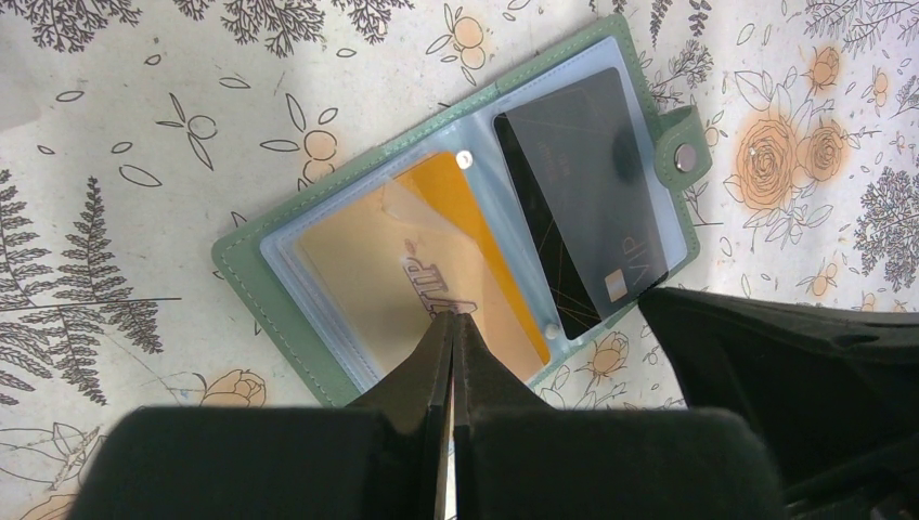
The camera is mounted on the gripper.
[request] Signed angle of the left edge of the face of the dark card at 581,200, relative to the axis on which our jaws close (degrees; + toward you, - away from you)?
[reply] 24
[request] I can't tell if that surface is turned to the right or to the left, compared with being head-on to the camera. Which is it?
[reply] Right
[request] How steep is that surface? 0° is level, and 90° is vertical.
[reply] 3 degrees
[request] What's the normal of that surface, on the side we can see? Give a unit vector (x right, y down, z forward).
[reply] x=0.40, y=0.09, z=-0.91
